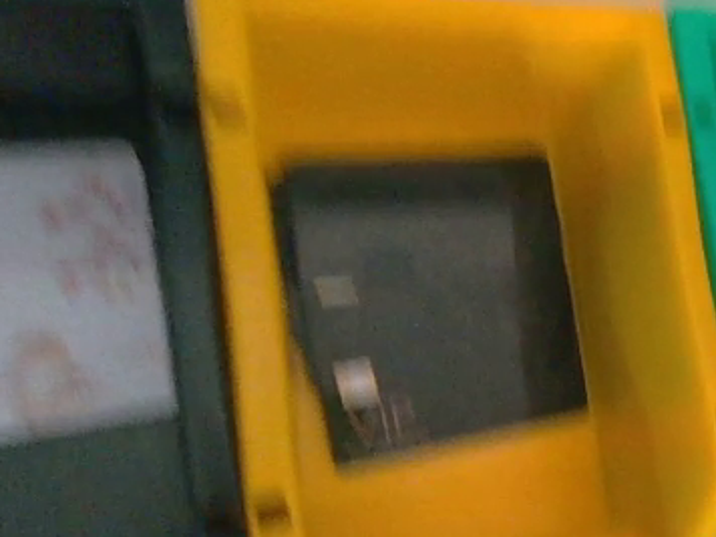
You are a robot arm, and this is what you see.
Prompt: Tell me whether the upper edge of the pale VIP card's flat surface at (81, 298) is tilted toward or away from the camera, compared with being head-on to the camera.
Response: away from the camera

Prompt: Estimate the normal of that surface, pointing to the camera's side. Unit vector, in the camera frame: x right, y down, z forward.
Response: (0.08, -0.20, -0.98)

